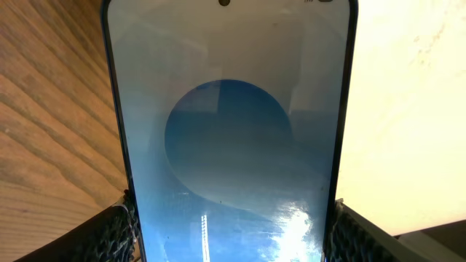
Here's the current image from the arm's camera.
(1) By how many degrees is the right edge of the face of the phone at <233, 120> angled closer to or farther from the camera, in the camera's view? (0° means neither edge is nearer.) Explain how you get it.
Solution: Normal (right, down, forward): x=-0.04, y=0.31, z=-0.95
Result: 2 deg closer
